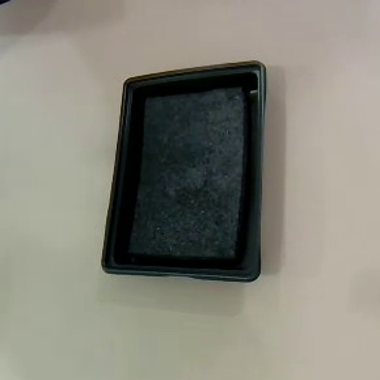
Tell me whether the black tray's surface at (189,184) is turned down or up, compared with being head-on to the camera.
up

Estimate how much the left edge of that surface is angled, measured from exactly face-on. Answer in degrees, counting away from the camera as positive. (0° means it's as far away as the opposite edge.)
22

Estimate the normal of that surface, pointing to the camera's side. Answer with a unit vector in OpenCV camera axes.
x=-0.35, y=-0.33, z=-0.87

